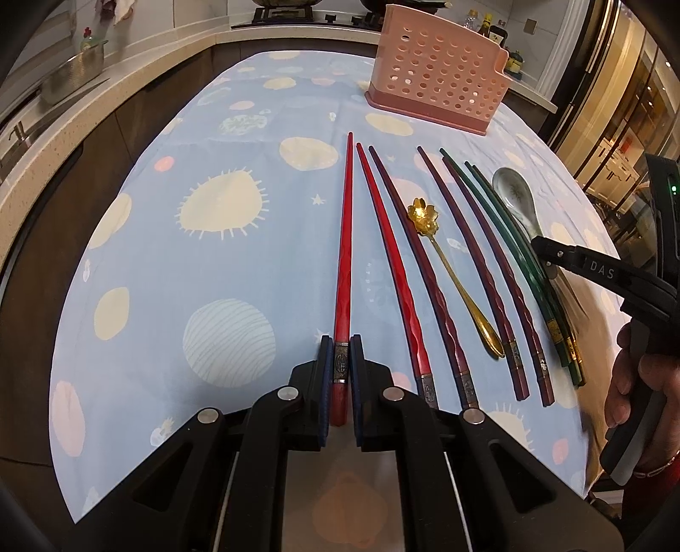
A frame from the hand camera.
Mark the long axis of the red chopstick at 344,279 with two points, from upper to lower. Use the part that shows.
350,132 and 337,426

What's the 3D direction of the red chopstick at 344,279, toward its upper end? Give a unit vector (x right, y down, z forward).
x=0.05, y=-0.85, z=0.52

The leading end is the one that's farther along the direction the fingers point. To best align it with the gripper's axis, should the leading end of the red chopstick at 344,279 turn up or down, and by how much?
Turn it down by 43 deg

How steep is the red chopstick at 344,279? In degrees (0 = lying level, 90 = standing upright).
1 deg

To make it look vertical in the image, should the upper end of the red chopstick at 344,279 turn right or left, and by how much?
Turn it left by 2 deg

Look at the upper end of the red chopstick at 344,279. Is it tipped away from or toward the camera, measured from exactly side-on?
Away from the camera

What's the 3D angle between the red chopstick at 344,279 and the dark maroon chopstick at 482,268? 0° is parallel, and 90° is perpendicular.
11 deg

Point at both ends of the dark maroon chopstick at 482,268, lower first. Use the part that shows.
523,399 and 418,146

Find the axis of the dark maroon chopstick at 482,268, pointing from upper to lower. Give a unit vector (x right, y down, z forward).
x=0.14, y=0.87, z=-0.48

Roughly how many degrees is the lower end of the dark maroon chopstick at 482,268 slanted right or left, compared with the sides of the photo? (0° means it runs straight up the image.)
Right by 22 deg

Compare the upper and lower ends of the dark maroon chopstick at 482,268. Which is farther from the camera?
The upper end

